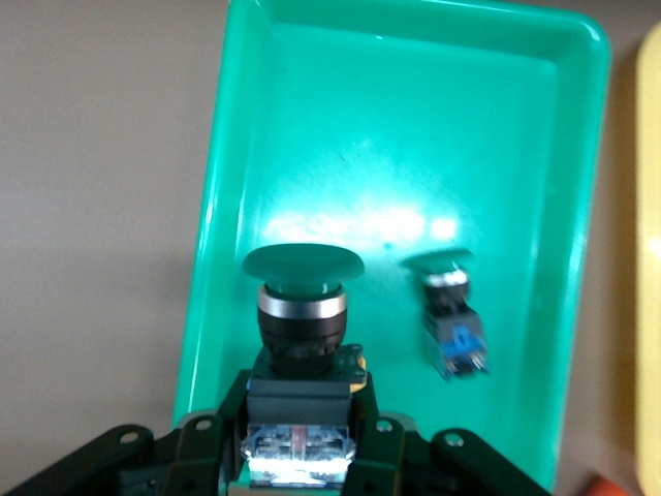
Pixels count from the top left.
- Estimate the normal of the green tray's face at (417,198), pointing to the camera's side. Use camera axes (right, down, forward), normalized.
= x=0.00, y=0.00, z=-1.00
